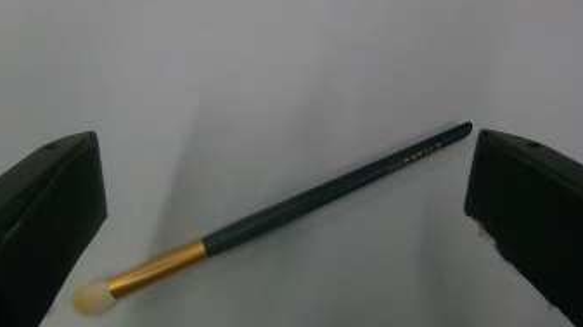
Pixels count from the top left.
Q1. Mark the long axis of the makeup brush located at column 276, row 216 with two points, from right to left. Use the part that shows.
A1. column 472, row 127 and column 73, row 306

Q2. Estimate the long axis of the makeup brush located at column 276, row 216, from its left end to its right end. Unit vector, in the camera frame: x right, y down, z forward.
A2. (0.90, -0.40, 0.14)

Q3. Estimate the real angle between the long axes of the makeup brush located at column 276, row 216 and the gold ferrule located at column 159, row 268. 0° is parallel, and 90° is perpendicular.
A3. 5°

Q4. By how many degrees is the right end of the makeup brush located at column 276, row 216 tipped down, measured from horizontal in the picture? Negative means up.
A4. -24

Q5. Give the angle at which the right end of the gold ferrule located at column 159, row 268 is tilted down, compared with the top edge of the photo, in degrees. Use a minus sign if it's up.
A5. -25

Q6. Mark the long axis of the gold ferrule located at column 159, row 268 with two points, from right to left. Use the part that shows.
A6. column 204, row 247 and column 110, row 292

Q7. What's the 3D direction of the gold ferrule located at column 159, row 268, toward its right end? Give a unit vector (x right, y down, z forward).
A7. (0.90, -0.43, 0.06)

